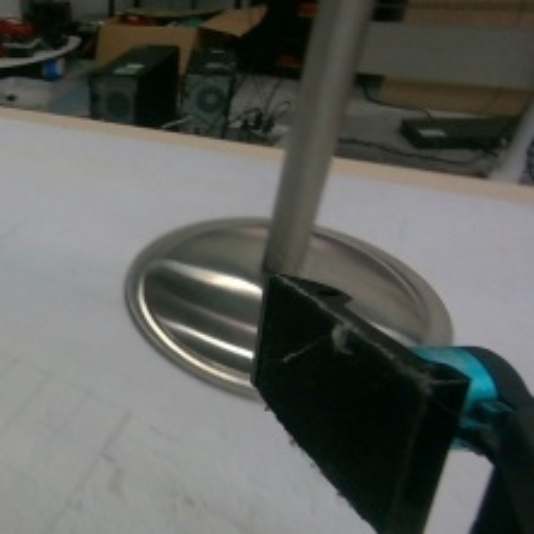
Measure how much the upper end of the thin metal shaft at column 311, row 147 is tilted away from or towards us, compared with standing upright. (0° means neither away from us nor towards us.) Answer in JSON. {"direction": "away", "degrees": 2}
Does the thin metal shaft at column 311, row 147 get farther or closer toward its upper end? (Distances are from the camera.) closer
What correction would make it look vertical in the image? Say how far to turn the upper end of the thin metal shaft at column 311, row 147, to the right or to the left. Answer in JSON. {"turn": "left", "degrees": 14}
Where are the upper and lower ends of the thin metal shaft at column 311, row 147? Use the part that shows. column 347, row 1 and column 281, row 273
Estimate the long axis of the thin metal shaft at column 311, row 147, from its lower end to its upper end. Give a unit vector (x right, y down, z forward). x=0.17, y=-0.84, z=-0.51
